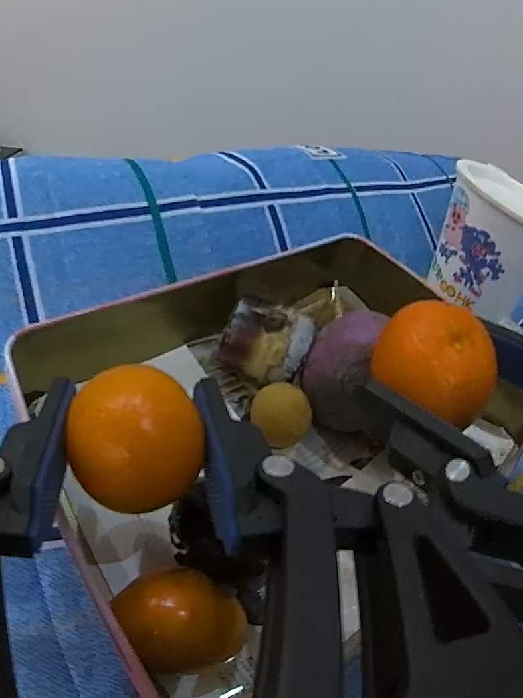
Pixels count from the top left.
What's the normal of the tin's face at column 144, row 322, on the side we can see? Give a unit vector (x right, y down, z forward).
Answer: [0.60, 0.70, -0.39]
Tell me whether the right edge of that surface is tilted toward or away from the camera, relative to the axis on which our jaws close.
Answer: away
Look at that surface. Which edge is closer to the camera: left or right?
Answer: left
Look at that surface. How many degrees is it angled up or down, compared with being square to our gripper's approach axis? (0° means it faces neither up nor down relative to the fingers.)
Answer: 28° down
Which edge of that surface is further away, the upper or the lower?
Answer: lower
